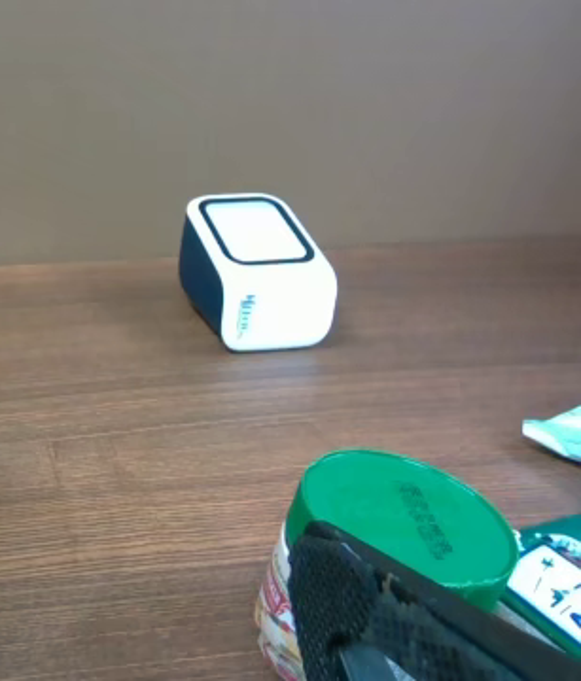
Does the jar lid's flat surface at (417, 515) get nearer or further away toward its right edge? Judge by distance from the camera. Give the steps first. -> Normal (right, down, forward): x=0.21, y=-0.84, z=-0.49
Result: Further away.
